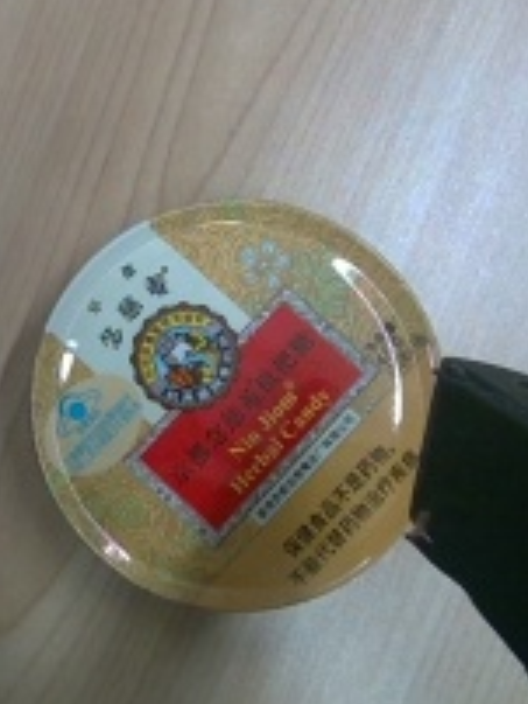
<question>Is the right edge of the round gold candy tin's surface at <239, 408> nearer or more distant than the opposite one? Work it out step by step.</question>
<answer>Normal (right, down, forward): x=0.19, y=-0.07, z=-0.98
Result: More distant</answer>
